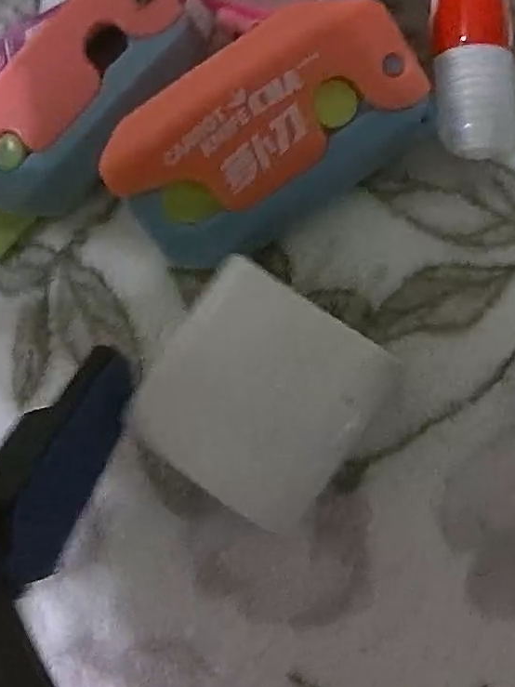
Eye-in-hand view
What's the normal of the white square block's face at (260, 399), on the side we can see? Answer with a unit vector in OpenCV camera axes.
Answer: x=-0.09, y=0.05, z=-0.99
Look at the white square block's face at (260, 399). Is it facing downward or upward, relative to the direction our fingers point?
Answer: Upward
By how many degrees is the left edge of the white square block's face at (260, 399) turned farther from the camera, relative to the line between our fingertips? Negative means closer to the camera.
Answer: -1
